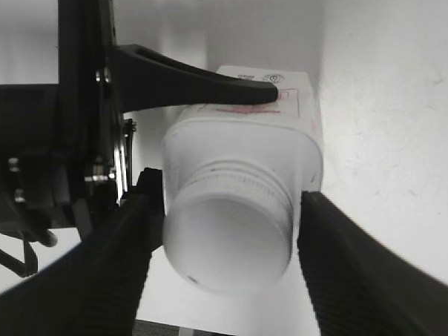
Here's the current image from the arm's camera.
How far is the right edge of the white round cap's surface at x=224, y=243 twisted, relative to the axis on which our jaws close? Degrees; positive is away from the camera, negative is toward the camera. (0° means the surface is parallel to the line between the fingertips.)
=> -11
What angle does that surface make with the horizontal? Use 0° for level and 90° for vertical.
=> 4 deg.
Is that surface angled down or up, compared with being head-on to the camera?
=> Down.
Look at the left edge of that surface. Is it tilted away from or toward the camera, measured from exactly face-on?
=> Away.
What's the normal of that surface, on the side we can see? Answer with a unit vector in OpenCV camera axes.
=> x=-0.18, y=0.42, z=-0.89
